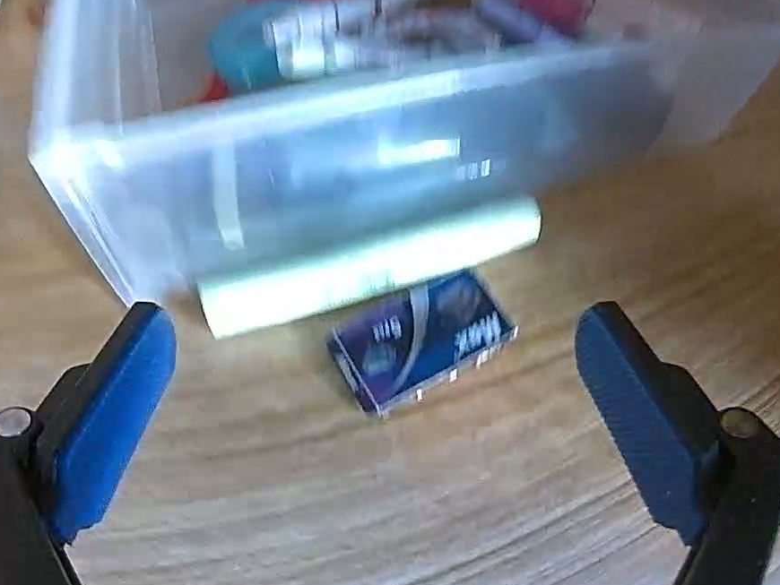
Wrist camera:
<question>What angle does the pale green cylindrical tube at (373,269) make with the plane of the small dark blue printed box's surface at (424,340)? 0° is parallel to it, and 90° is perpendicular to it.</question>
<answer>1°</answer>
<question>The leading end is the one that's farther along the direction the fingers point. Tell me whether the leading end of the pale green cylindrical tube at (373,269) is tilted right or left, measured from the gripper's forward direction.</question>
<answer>right</answer>
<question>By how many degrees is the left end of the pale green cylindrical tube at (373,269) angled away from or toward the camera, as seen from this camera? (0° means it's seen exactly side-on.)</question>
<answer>15° toward the camera</answer>
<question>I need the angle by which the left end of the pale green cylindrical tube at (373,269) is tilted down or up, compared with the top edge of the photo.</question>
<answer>17° down</answer>
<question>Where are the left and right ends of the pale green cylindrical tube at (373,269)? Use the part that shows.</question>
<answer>(203,318) and (541,213)</answer>
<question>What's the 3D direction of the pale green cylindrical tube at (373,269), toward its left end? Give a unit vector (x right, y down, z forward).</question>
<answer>x=-0.92, y=0.30, z=-0.25</answer>
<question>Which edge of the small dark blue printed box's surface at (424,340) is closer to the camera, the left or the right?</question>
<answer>the left edge</answer>
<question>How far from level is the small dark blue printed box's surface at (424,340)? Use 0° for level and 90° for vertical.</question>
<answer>2°</answer>
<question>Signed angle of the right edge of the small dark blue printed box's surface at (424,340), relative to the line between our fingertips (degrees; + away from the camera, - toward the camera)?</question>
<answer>4</answer>
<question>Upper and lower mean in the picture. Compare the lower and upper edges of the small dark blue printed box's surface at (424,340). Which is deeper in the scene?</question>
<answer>the upper edge</answer>
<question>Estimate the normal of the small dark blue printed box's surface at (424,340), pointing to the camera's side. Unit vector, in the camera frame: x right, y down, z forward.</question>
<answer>x=0.10, y=-0.41, z=-0.91</answer>
